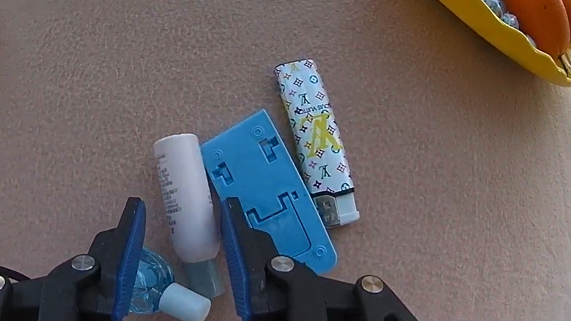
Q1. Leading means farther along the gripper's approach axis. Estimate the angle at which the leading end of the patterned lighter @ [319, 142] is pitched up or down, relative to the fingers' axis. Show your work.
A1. Ends: upper [290, 60]; lower [341, 226]
Axis, lower to upper (right, down, forward): x=-0.27, y=-0.95, z=0.16
Fingers: x=-0.32, y=-0.35, z=0.88
Result: 55 deg up

